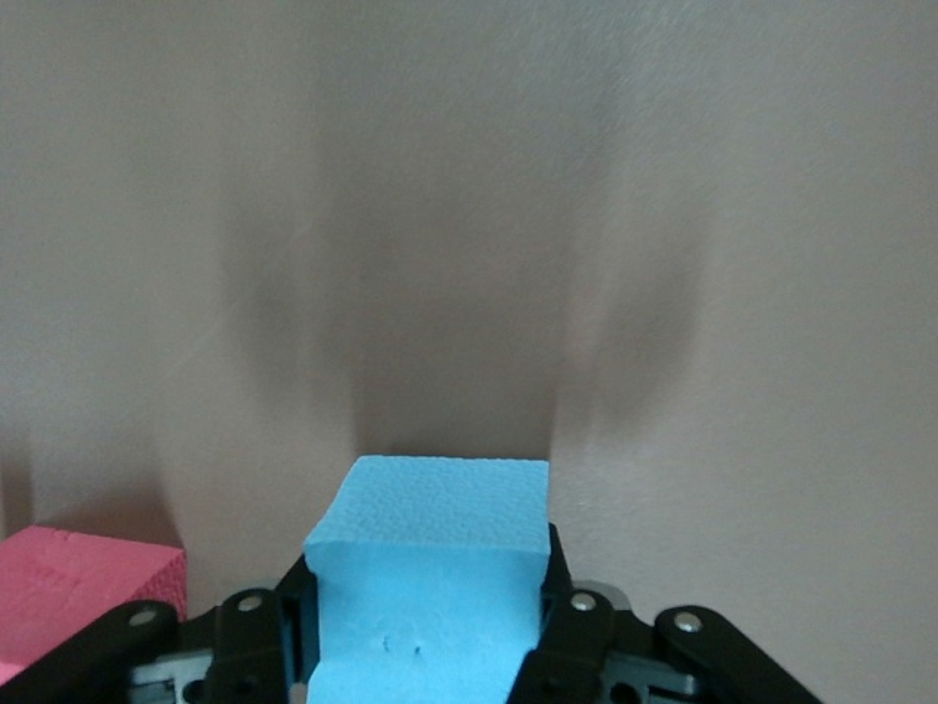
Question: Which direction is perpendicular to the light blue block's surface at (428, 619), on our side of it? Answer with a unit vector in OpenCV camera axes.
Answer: (-0.09, 0.14, -0.99)

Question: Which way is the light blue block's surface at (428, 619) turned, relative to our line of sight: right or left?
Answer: Left

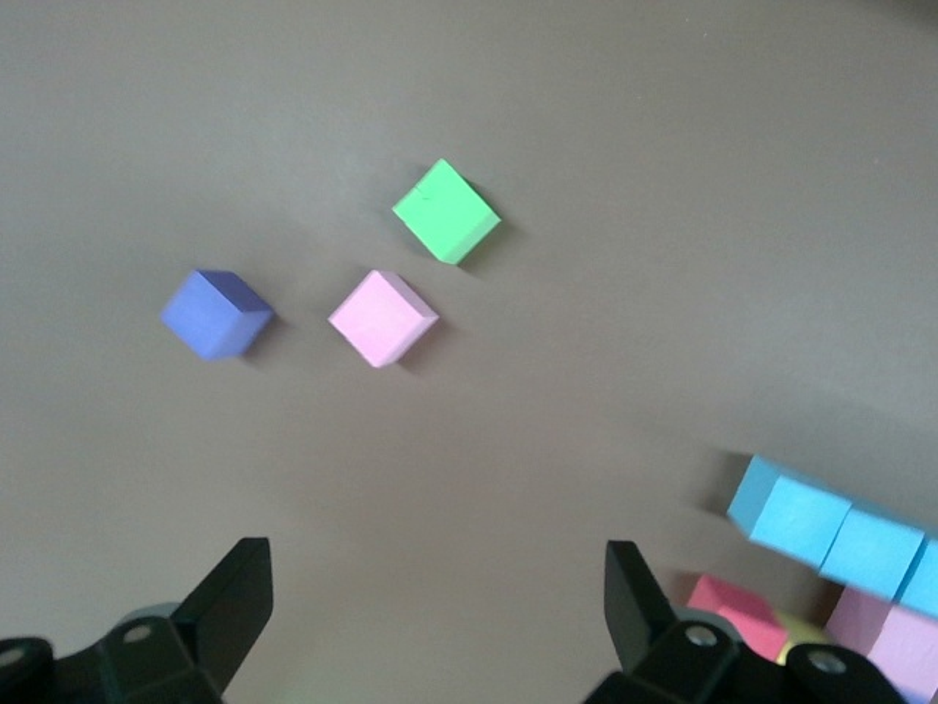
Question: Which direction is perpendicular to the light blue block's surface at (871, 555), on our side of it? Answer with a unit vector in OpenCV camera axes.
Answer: (-0.25, 0.05, -0.97)

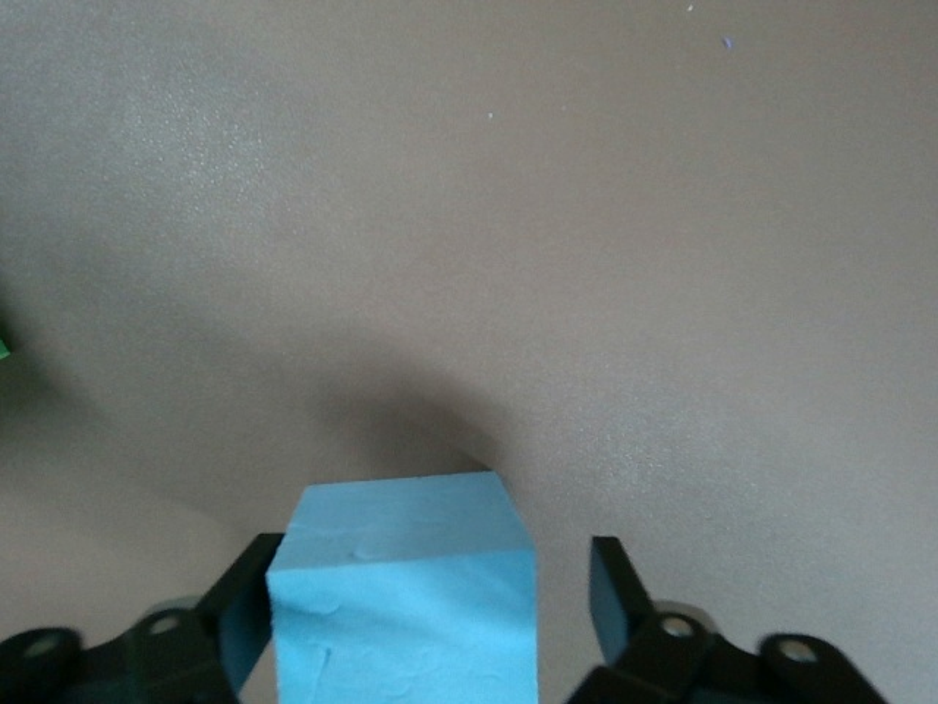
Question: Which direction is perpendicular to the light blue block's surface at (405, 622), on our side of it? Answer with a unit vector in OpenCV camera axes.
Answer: (0.10, 0.08, -0.99)

